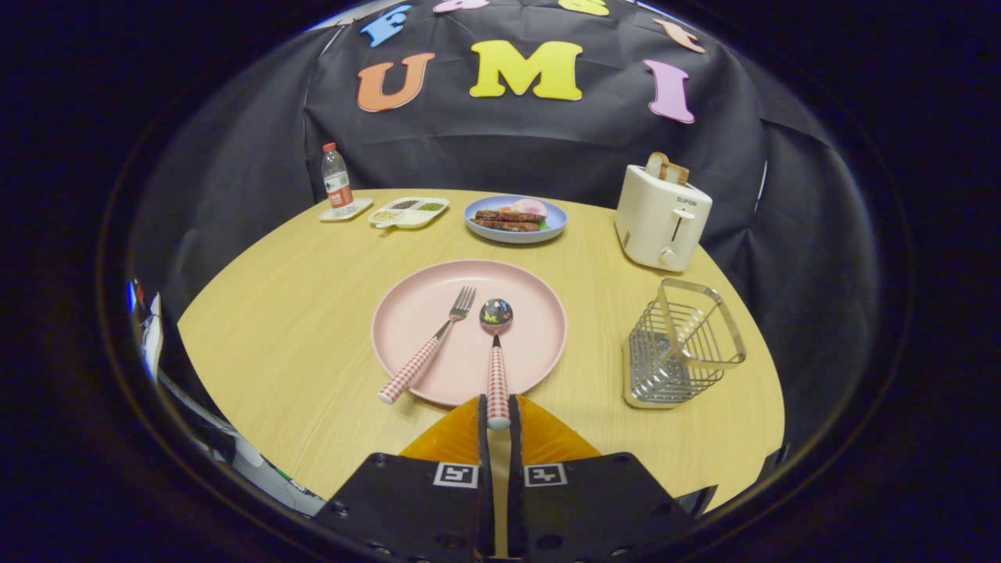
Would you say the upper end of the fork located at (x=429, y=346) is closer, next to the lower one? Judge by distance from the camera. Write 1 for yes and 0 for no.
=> 0
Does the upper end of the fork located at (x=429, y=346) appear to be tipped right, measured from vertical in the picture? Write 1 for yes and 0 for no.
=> 1
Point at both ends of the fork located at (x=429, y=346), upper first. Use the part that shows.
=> (x=477, y=289) and (x=385, y=402)
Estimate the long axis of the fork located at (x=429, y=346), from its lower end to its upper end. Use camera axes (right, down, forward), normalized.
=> x=0.21, y=-0.36, z=0.91
